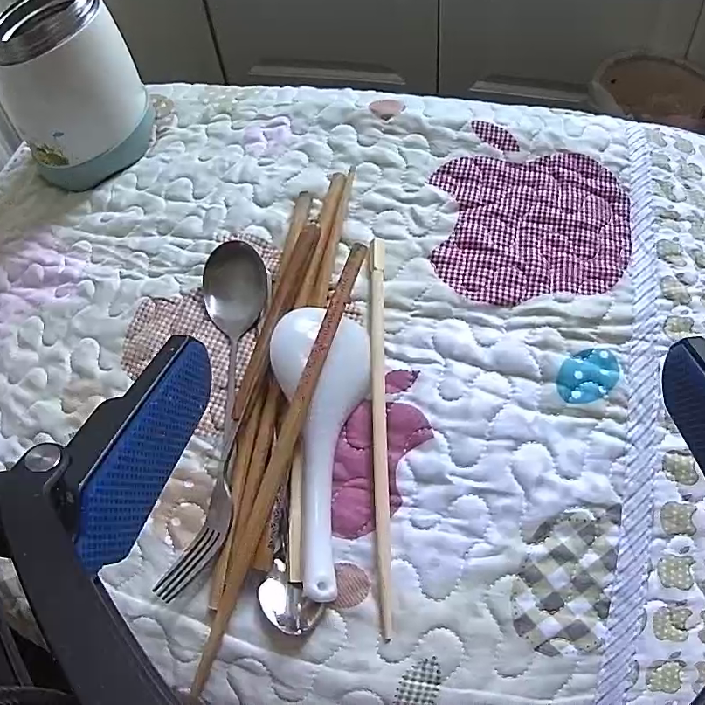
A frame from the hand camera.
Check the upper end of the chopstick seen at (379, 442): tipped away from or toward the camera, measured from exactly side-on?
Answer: Away
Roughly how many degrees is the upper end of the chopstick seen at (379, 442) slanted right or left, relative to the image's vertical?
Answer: Left by 2°
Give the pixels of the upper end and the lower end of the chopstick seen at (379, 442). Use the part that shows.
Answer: (376, 239) and (387, 640)
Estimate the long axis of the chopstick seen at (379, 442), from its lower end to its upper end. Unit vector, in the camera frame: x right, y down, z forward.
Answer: (0.02, -0.91, 0.41)
